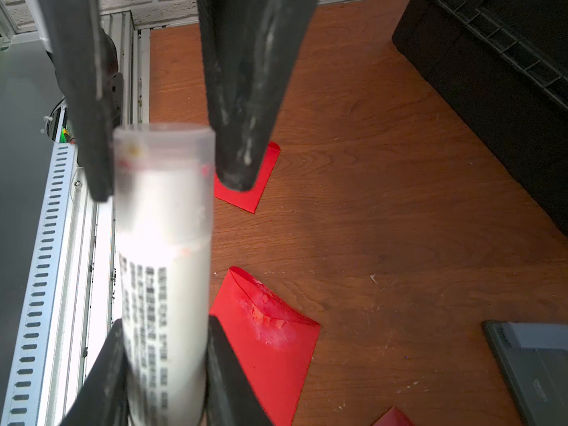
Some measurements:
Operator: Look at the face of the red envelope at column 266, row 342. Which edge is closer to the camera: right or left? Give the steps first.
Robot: Normal (right, down, forward): x=0.24, y=-0.42, z=-0.88
Result: the left edge
